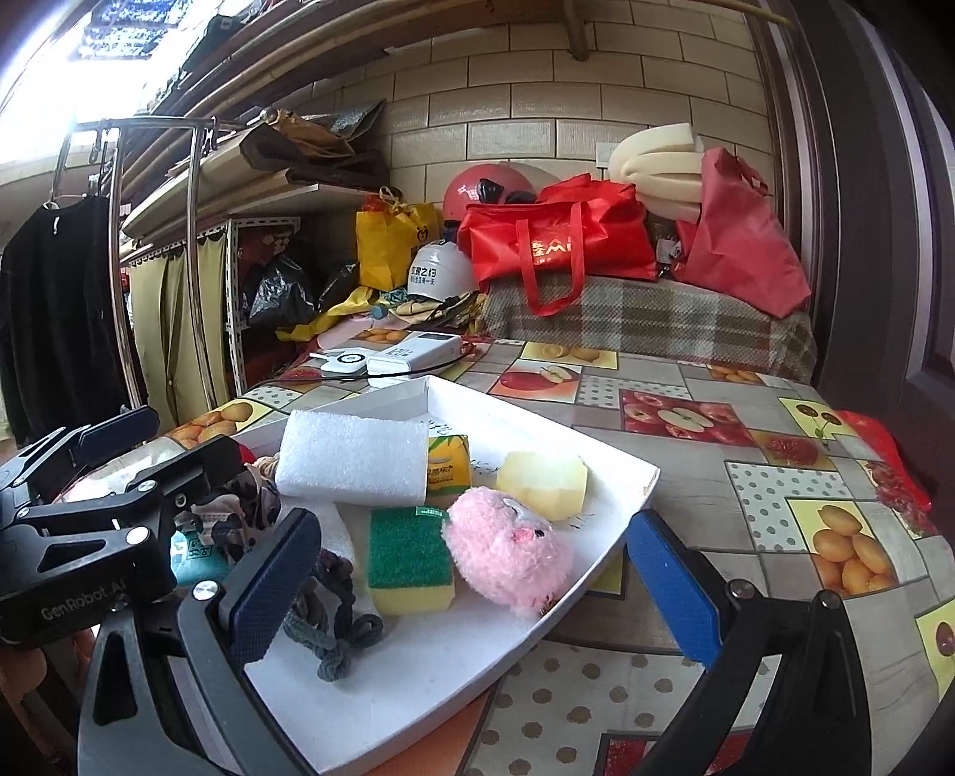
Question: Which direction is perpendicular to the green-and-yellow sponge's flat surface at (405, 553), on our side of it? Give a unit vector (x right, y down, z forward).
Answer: (0.04, -0.92, -0.39)

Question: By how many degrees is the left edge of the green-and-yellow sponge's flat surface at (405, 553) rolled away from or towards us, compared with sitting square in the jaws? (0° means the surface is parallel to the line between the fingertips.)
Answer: Towards by 2 deg

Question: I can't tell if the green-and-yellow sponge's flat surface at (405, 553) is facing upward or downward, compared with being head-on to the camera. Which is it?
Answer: Up

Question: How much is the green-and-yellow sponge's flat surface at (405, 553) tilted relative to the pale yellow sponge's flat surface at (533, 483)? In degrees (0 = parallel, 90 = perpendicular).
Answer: 8 deg

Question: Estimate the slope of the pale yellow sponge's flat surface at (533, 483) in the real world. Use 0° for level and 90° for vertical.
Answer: 8 deg

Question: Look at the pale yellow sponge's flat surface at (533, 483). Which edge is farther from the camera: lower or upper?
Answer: Upper

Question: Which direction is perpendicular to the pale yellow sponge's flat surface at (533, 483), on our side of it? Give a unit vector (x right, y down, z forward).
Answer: (0.06, -0.96, -0.26)

